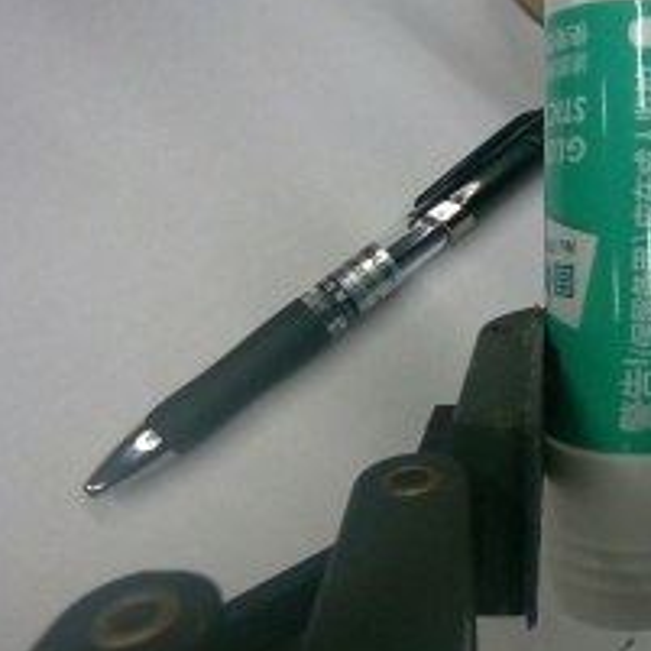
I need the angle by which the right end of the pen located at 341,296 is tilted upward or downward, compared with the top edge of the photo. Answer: 39° upward
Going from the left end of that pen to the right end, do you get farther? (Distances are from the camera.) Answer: Yes
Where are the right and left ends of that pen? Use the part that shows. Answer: 553,126 and 92,496
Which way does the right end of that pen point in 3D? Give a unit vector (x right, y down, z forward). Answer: [0.75, -0.64, 0.15]
